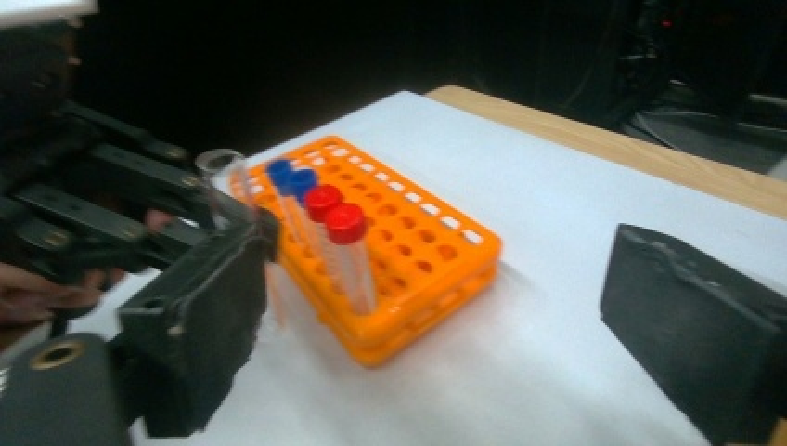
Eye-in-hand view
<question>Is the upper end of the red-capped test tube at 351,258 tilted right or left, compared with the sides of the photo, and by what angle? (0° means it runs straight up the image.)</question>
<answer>11 degrees left</answer>
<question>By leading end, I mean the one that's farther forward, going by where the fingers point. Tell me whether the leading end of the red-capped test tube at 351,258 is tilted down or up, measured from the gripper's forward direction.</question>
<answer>Down</answer>
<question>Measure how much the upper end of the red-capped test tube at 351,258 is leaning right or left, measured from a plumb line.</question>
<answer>2 degrees right</answer>
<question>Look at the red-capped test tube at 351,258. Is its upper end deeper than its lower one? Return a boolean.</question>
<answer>False</answer>
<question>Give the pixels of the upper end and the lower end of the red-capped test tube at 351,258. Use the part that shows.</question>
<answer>340,203 and 363,314</answer>
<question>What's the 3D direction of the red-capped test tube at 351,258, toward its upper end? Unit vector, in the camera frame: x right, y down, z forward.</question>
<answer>x=-0.06, y=-0.73, z=-0.68</answer>
